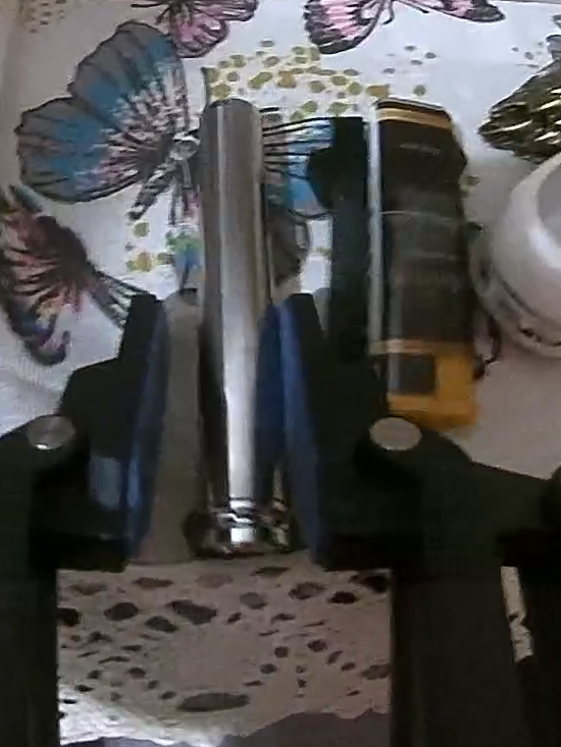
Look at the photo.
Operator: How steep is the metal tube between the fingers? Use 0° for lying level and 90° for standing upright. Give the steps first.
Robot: Ends: lower (243,554); upper (227,99)
Axis, upper to lower (right, down, forward): [0.07, 0.94, -0.34]
Up: [0.14, -0.36, -0.92]
Result: 1 deg
